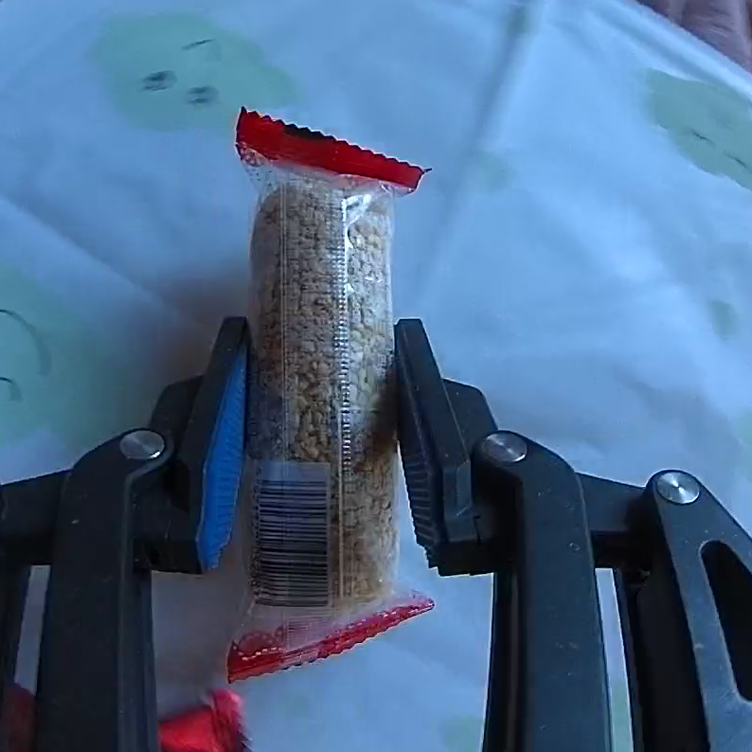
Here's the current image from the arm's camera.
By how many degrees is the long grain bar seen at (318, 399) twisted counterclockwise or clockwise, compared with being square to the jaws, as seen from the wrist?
0°.

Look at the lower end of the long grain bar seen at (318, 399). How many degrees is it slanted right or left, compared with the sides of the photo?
0°.

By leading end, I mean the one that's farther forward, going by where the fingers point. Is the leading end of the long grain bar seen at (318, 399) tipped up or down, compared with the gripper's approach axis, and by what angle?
Up by 46°.

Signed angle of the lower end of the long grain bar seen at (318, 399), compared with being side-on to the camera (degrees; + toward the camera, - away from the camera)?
11

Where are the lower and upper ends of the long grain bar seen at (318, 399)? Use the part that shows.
(316, 683) and (320, 107)

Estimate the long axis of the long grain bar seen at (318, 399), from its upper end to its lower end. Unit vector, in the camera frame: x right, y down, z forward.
x=0.03, y=0.98, z=-0.18

